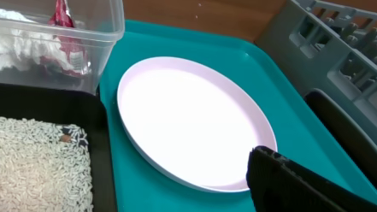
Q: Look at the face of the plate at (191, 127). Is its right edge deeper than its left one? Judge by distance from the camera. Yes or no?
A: yes
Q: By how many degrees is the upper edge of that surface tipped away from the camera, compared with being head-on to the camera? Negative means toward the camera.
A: 37
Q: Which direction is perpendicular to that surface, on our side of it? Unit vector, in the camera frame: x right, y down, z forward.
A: [0.36, -0.61, -0.70]
